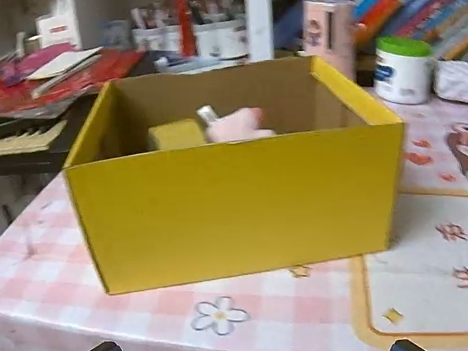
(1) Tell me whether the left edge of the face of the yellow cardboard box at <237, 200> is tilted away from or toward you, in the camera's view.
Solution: toward
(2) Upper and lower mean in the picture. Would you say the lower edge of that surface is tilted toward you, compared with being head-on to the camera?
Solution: nope
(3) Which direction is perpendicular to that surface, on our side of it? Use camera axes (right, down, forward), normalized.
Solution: [0.14, 0.48, -0.86]
